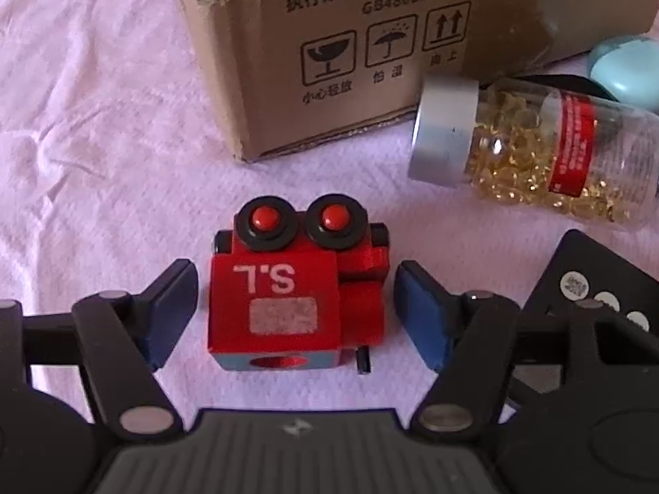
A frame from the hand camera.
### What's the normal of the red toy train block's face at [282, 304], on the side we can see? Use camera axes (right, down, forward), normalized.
x=0.05, y=-0.34, z=-0.94

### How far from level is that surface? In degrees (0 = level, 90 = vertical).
9°

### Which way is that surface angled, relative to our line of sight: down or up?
up

